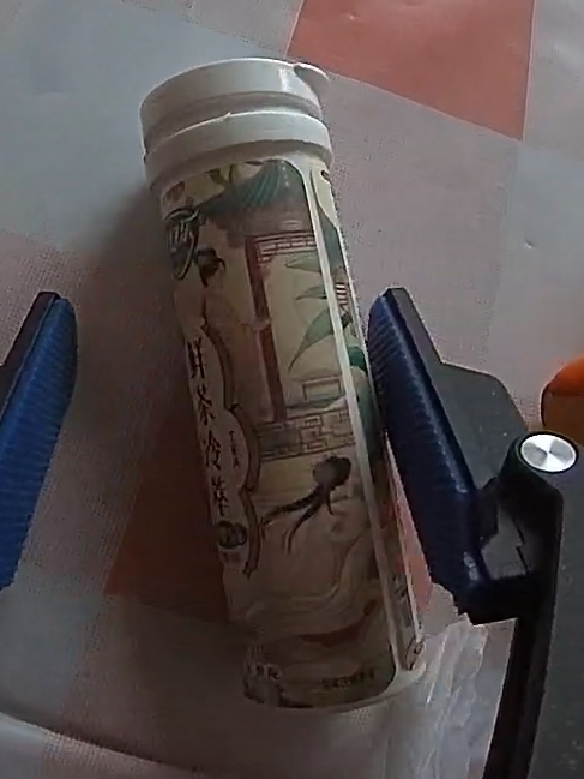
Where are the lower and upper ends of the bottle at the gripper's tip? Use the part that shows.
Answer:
x=336, y=708 and x=217, y=62
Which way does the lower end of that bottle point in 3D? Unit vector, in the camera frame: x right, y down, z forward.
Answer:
x=0.19, y=0.98, z=-0.05
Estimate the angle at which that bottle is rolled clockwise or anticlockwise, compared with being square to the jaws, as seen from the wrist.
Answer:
12° anticlockwise
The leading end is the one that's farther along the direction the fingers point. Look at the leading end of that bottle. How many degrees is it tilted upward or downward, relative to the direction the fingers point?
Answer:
51° upward
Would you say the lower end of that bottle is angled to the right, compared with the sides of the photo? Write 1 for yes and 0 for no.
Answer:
1
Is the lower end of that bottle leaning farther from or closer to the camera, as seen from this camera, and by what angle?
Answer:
4° closer to the camera
